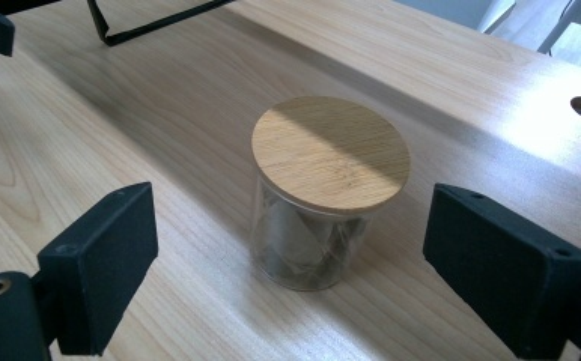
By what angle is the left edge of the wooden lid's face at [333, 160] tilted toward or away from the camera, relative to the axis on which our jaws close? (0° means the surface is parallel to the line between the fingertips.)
2 degrees toward
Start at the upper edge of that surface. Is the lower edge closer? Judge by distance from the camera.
yes
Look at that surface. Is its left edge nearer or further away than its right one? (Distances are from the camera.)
nearer
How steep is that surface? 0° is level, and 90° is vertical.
0 degrees
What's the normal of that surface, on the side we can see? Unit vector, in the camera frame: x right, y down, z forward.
x=0.11, y=-0.63, z=-0.77
